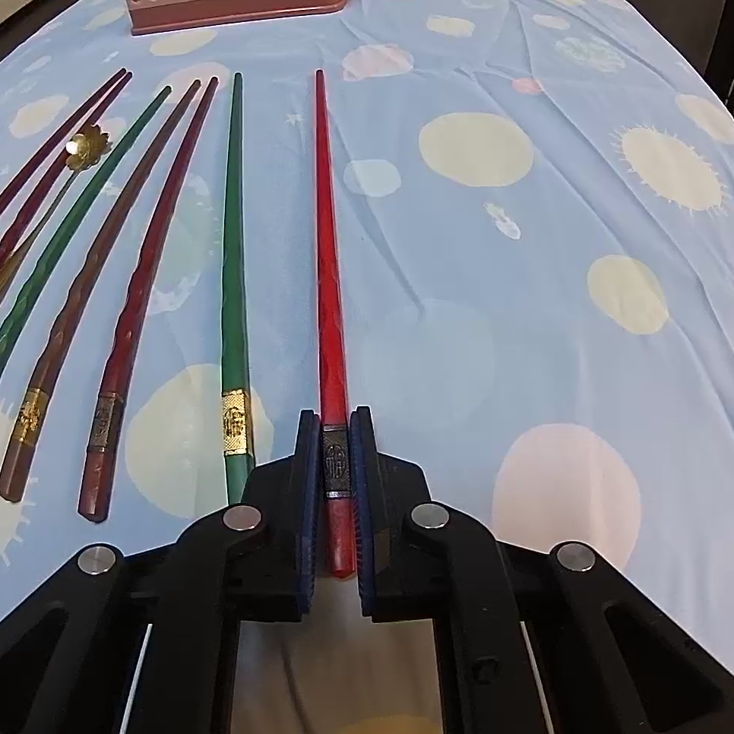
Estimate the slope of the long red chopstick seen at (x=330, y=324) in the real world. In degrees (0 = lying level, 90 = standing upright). 2 deg.
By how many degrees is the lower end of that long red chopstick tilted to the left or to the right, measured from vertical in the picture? Right by 3 deg.
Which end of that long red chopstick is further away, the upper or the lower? Upper.
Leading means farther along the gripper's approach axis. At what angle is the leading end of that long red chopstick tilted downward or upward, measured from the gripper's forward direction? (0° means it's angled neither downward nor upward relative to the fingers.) Up by 38 deg.
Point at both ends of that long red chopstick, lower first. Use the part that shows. (x=342, y=577) and (x=319, y=70)
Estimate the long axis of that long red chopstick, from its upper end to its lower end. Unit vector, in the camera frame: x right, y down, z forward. [0.08, 0.87, -0.49]
